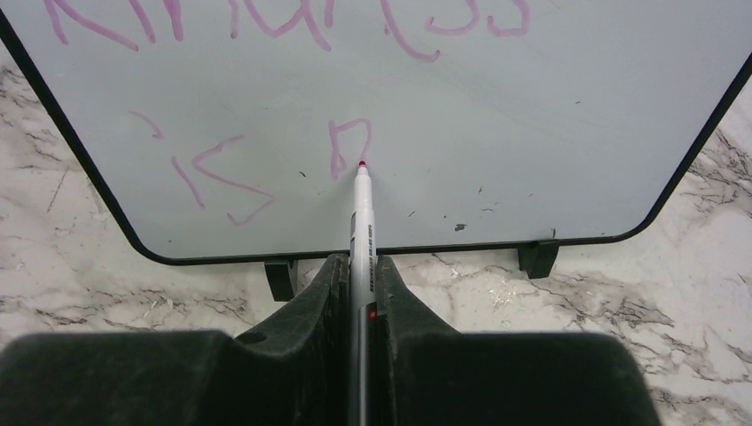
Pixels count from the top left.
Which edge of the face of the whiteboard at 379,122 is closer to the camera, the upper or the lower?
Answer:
the upper edge
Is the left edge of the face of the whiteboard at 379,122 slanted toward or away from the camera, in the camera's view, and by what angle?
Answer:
4° toward the camera
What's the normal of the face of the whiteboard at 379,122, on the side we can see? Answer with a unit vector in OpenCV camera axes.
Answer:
[0.06, 0.67, -0.74]
